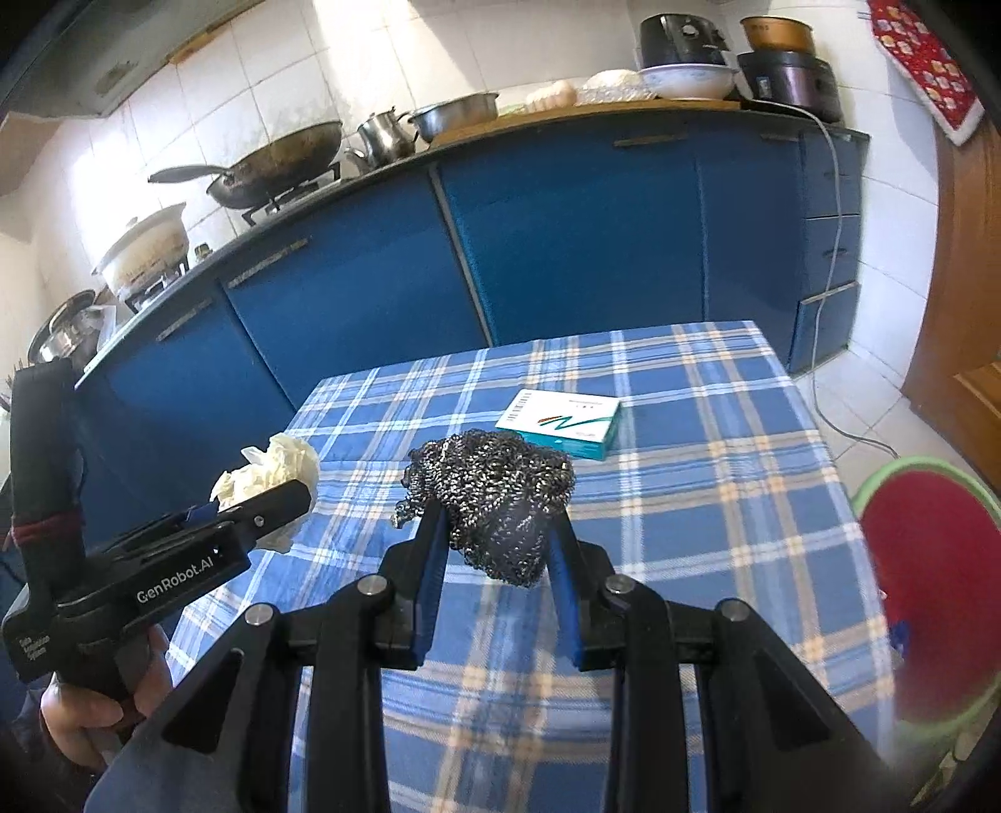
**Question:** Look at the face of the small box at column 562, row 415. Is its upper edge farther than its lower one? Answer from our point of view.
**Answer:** Yes

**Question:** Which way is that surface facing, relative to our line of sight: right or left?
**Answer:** Left

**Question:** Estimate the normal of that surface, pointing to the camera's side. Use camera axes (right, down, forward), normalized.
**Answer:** x=-0.30, y=-0.74, z=-0.60

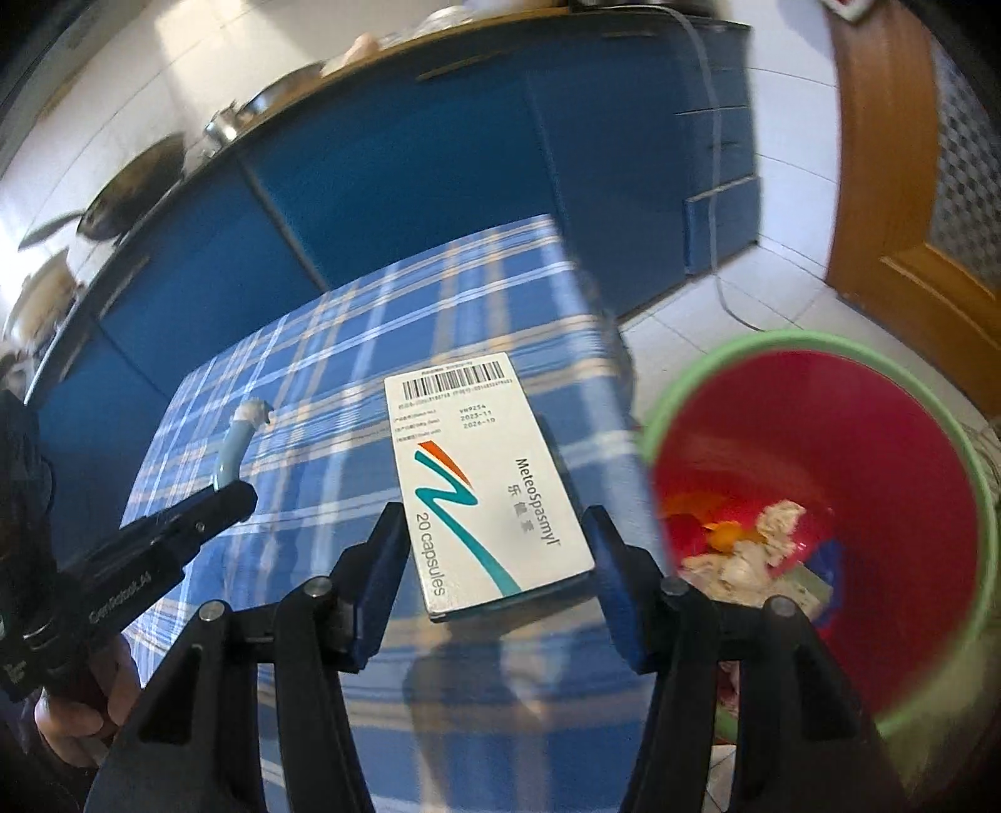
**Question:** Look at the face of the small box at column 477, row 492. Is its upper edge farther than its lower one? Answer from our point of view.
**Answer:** Yes

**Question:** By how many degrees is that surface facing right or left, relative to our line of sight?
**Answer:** 7 degrees left

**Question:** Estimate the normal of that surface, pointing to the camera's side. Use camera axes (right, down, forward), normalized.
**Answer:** x=-0.05, y=-0.64, z=-0.77

